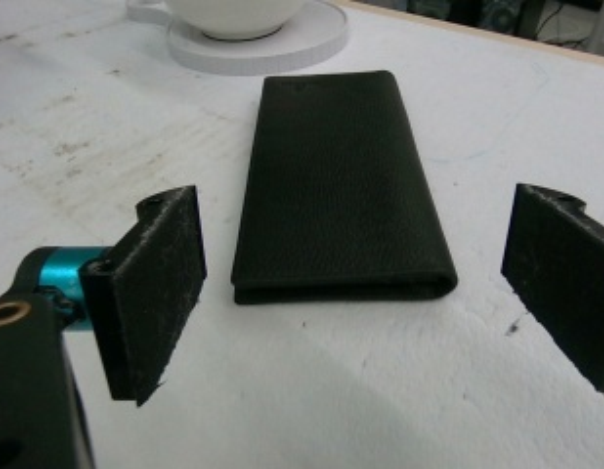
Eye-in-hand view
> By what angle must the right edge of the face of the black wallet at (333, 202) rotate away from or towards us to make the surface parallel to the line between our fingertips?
turn it 3° away from us
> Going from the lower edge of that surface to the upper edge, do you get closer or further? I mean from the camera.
further
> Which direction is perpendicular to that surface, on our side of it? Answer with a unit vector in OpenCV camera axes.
x=-0.07, y=-0.71, z=-0.71
